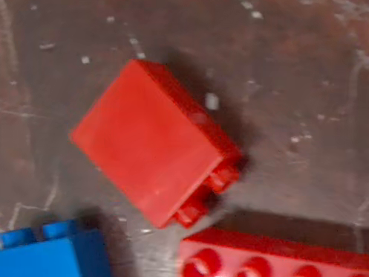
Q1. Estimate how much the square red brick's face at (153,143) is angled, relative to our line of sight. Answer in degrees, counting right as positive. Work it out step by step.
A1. Normal (right, down, forward): (-0.47, 0.05, -0.88)
Result: -31

